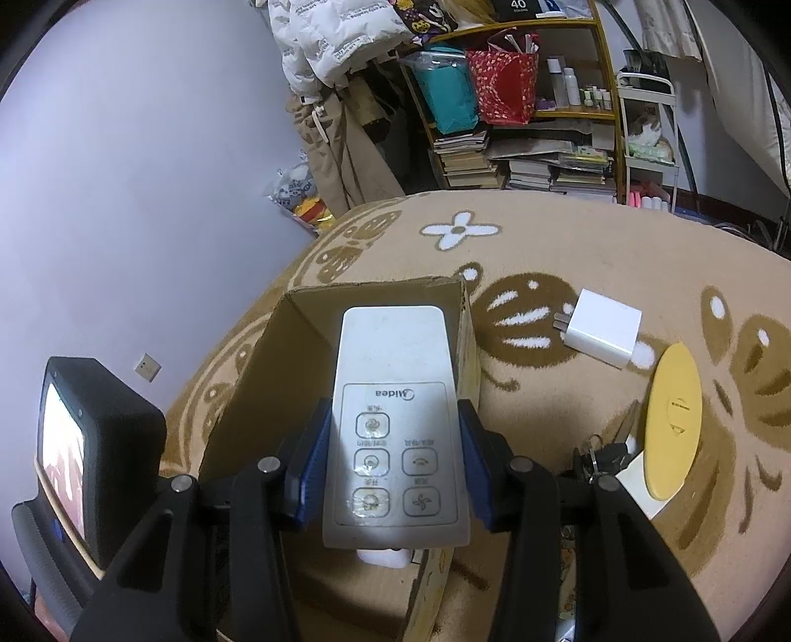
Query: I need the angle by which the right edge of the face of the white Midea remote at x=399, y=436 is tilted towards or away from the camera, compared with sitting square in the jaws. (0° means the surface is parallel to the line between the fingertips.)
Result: Towards by 1 degree
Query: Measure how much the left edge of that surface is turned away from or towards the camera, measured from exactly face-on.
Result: 0 degrees
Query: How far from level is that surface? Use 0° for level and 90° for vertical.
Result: 21 degrees
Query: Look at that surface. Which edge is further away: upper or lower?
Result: Upper
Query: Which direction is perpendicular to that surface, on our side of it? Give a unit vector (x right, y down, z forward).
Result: [-0.01, -0.65, -0.76]
